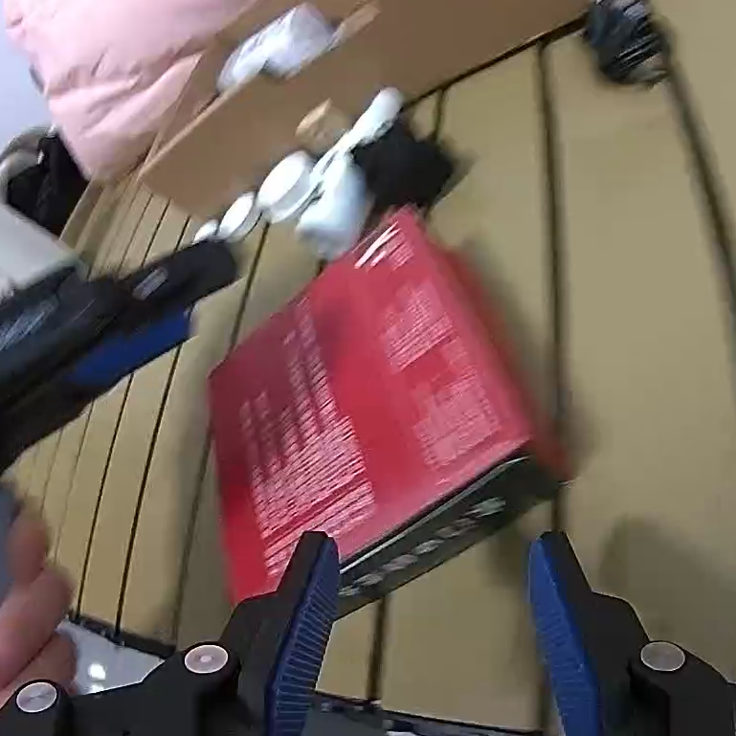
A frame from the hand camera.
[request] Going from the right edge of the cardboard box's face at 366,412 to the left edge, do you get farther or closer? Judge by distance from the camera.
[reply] Farther.
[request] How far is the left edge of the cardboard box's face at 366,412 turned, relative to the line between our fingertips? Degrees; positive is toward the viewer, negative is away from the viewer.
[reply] -31
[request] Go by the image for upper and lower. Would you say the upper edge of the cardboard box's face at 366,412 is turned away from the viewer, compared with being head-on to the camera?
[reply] Yes.
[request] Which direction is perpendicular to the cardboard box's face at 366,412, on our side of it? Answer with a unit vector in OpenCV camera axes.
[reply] (-0.59, -0.42, -0.69)
